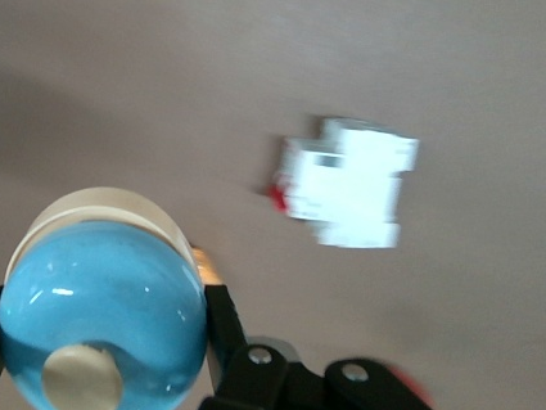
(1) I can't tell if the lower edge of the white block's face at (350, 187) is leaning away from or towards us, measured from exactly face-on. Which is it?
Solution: Away
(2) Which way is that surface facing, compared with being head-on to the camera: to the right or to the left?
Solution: Right
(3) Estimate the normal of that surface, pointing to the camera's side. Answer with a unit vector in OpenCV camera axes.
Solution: x=0.19, y=0.38, z=-0.91
